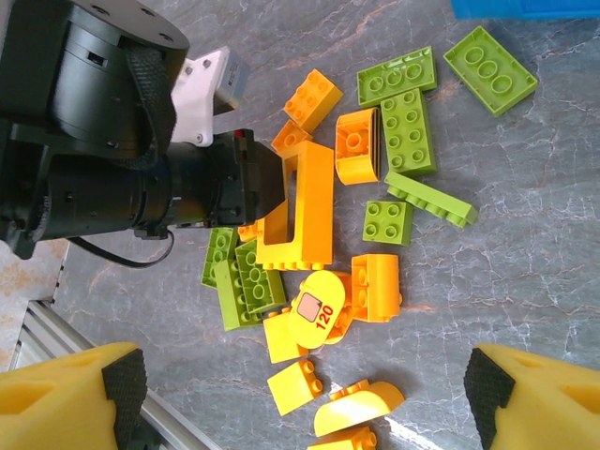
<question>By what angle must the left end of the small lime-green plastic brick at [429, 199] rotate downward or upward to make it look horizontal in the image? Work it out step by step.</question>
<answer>Ends: left [385, 180]; right [476, 220]
Result: turn it 24° down</answer>
